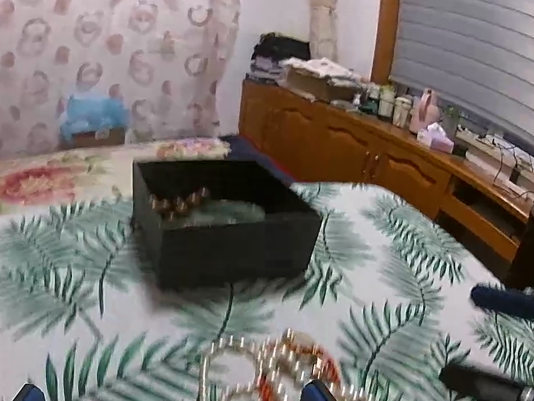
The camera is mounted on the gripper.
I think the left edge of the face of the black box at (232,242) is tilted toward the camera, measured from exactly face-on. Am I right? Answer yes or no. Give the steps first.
Normal (right, down, forward): x=0.44, y=0.47, z=-0.77
Result: Yes
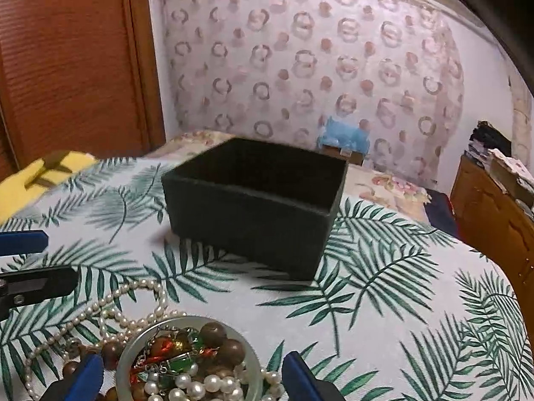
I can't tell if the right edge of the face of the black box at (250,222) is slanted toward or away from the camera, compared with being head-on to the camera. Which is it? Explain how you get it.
Normal (right, down, forward): x=-0.37, y=0.43, z=-0.82
Result: Toward the camera
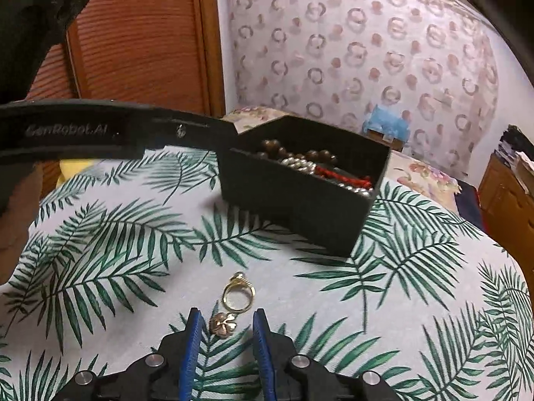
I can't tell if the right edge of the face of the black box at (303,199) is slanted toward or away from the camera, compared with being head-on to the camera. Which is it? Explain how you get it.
Normal (right, down, forward): x=-0.54, y=0.49, z=-0.68
Result: Toward the camera
